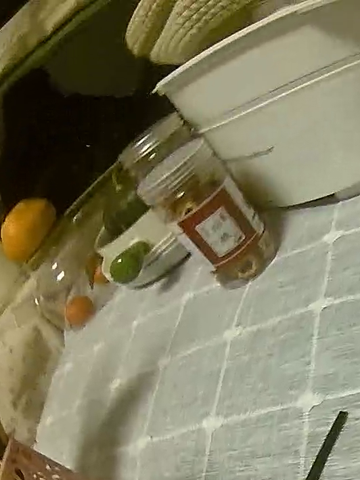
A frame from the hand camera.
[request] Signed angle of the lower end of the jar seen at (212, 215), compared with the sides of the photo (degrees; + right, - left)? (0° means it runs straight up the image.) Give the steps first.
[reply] Ends: lower (258, 273); upper (167, 157)
Result: 38
